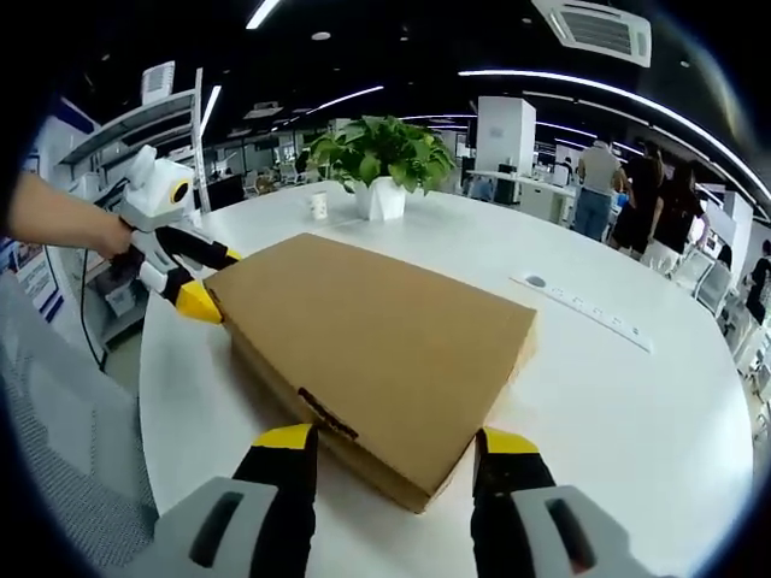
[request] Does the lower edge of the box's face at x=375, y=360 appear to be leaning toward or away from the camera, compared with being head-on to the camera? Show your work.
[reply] Normal (right, down, forward): (-0.04, -0.85, -0.53)
Result: Toward
